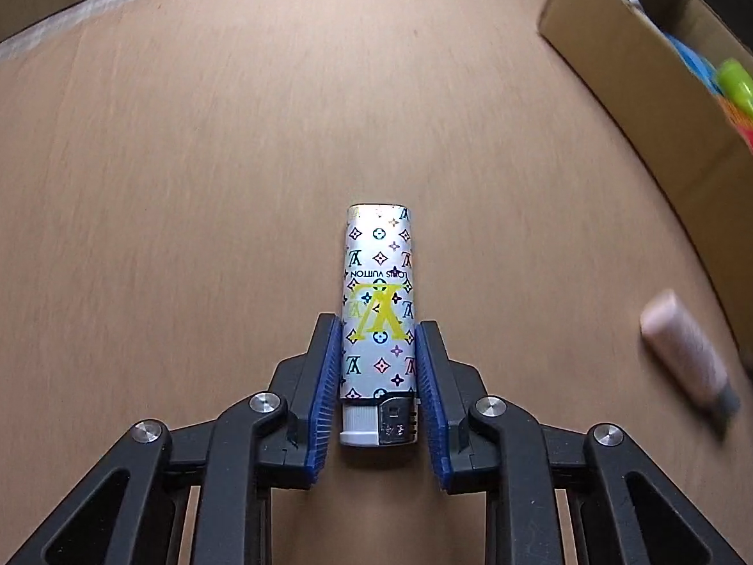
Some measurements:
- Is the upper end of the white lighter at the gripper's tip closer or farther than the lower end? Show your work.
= Ends: upper 376,204; lower 380,447
Axis, lower to upper (right, down, forward): [-0.01, -0.92, 0.39]
Result: farther
